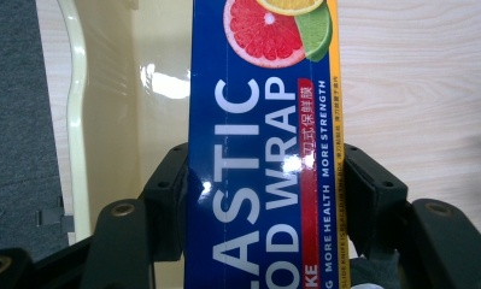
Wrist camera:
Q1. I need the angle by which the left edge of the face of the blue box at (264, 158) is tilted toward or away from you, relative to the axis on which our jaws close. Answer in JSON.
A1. {"direction": "toward", "degrees": 2}

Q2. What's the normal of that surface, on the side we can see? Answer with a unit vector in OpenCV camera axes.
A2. [0.06, -0.14, -0.99]

